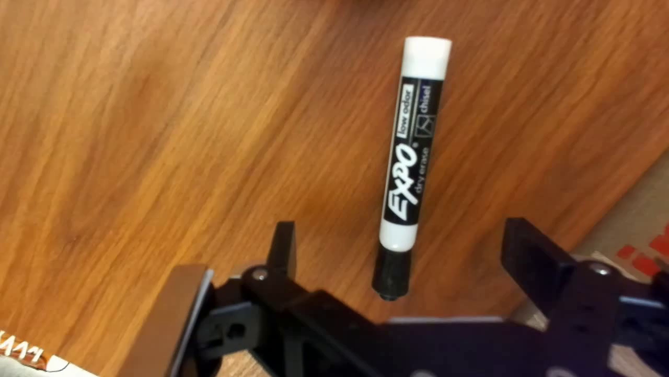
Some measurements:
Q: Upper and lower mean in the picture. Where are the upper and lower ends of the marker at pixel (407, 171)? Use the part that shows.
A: (425, 36) and (390, 300)
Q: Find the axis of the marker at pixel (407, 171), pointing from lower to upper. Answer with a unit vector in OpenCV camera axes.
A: [0.07, -0.95, -0.30]
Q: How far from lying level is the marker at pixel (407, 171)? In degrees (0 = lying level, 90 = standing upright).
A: 1°
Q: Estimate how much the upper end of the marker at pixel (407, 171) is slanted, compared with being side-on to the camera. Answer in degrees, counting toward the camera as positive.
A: 16
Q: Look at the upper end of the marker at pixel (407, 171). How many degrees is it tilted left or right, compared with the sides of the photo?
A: right by 8°
